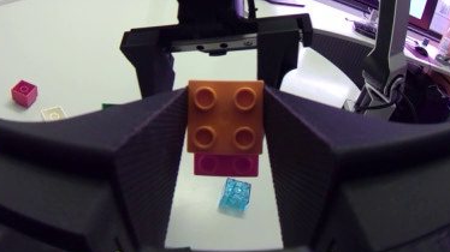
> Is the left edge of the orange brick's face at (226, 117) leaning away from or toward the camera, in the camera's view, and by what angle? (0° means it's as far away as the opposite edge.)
5° away from the camera
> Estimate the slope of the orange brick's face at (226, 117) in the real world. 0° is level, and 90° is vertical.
60°
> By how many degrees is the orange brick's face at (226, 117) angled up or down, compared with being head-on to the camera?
6° down
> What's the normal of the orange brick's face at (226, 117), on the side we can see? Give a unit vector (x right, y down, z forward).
(-0.09, 0.13, -0.99)
